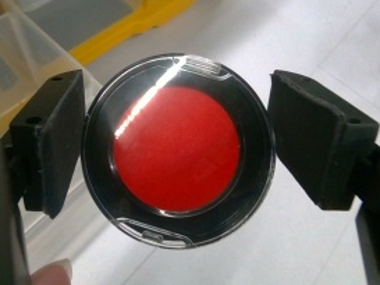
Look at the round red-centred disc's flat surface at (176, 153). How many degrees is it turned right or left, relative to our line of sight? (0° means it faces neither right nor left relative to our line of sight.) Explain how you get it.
Normal (right, down, forward): [0.12, -0.11, -0.99]
Result: right by 4°
